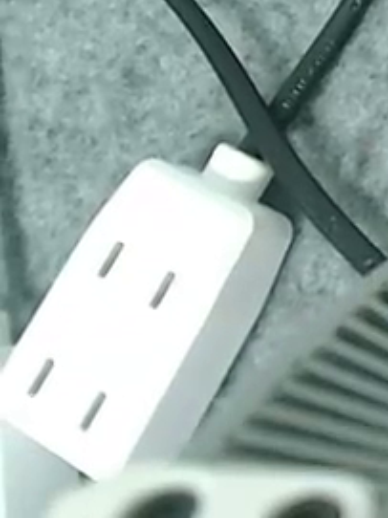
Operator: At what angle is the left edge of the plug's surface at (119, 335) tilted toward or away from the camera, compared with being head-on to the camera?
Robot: Away by 33°.
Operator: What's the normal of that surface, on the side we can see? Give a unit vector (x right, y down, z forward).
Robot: x=-0.49, y=-0.12, z=-0.86
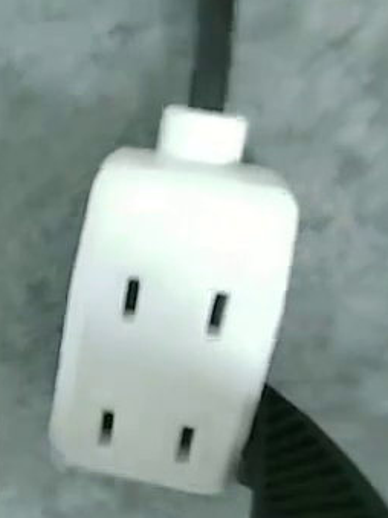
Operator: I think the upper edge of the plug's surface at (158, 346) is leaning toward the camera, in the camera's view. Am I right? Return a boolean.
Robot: True
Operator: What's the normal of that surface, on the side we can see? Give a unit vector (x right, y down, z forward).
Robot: x=0.03, y=0.28, z=-0.96
